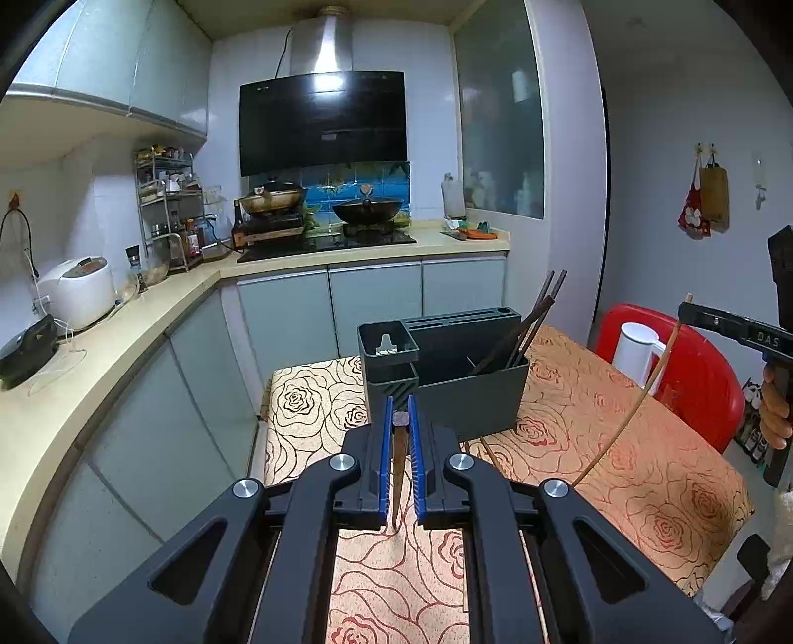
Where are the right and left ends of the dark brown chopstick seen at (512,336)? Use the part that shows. (552,298) and (470,374)
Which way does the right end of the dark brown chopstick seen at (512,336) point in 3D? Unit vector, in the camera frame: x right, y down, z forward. x=0.60, y=-0.67, z=-0.43
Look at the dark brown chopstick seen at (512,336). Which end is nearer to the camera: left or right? right
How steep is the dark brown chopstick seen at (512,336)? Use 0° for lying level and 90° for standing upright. 50 degrees
